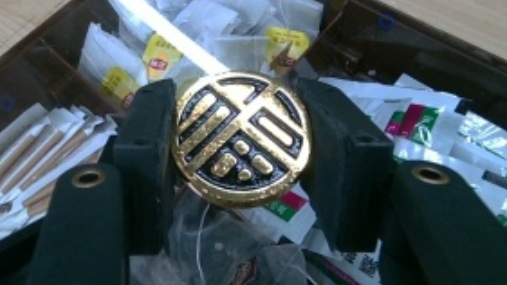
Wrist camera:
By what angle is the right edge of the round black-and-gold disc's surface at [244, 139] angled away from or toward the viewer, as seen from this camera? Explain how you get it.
Normal (right, down, forward): [0.02, -0.34, -0.94]
Result: 0°.
